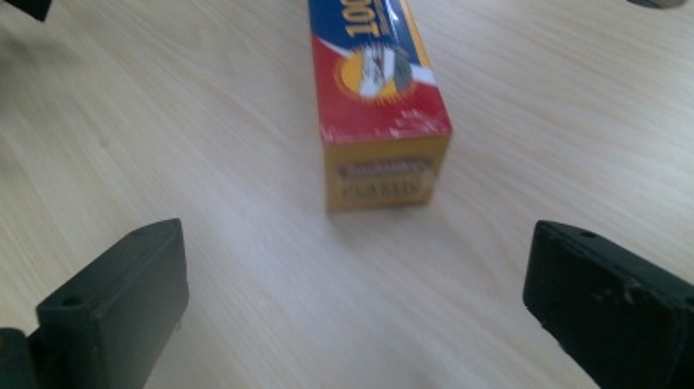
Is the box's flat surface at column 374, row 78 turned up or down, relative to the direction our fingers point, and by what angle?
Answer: up by 45 degrees
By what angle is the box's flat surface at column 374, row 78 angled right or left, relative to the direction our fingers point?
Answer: left by 4 degrees
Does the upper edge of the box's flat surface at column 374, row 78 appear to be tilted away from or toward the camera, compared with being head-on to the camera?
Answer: away
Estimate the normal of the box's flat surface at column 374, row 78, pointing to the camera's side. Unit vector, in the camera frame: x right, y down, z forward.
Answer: (0.02, -0.51, -0.86)
